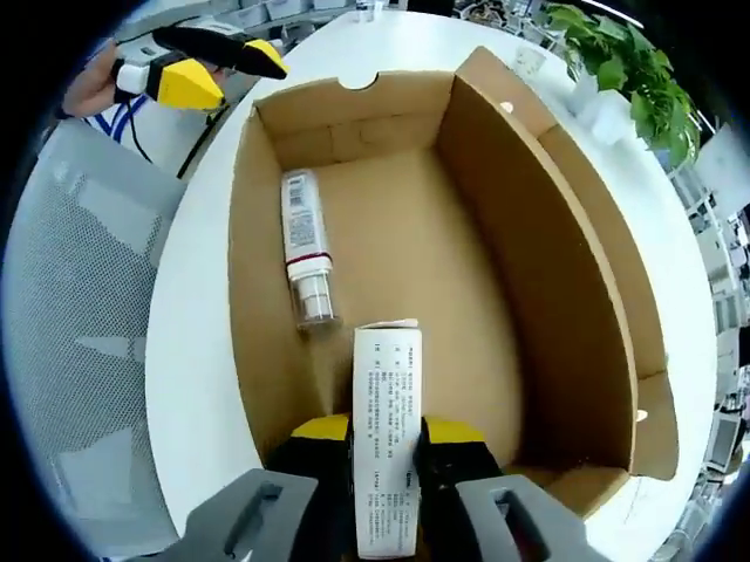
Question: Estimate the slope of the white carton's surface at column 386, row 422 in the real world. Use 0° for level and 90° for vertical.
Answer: 0 degrees

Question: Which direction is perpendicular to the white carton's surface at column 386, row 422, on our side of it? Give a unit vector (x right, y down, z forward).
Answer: (-0.02, -0.32, -0.95)

